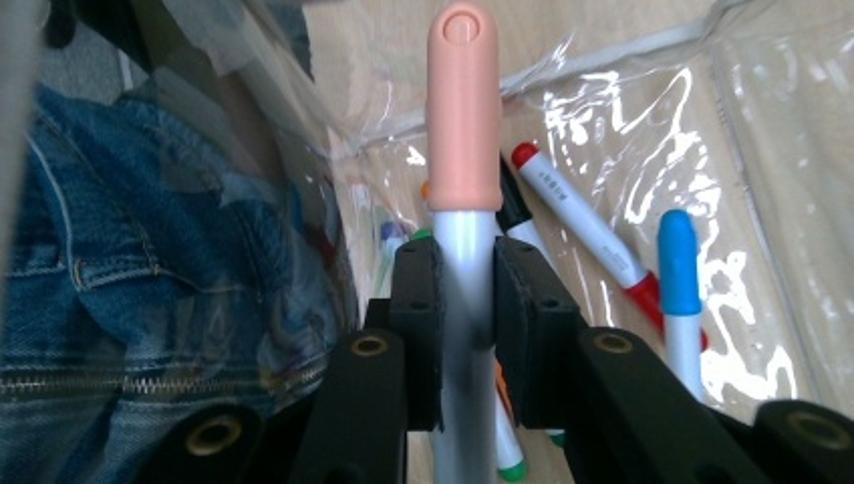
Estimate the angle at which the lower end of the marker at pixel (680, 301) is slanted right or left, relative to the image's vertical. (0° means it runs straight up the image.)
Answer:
Right by 4°
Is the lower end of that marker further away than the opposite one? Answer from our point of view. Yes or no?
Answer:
Yes
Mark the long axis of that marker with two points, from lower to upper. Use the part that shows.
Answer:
(687, 397) and (674, 210)
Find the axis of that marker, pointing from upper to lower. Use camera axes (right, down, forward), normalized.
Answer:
(0.11, 0.99, 0.07)
